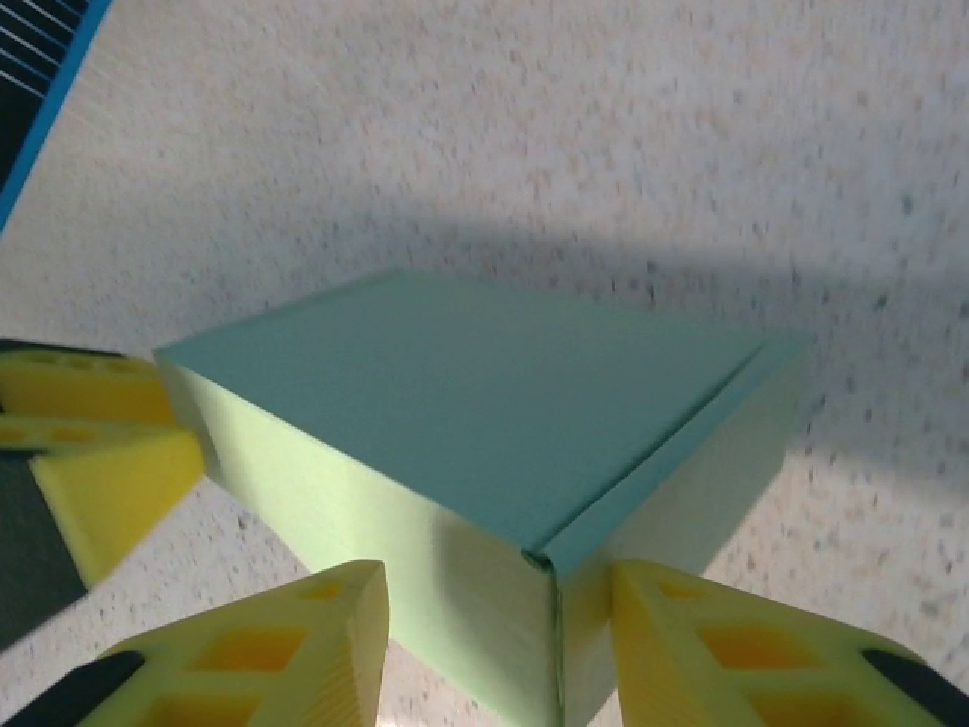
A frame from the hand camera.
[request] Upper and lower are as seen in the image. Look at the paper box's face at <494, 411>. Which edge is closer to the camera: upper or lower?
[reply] lower
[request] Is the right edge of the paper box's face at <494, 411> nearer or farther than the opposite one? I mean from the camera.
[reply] nearer
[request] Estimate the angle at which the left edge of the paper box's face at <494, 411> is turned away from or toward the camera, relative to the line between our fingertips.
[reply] away by 4°
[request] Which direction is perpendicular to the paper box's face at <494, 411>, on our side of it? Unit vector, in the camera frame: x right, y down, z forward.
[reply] x=-0.09, y=-0.91, z=-0.40
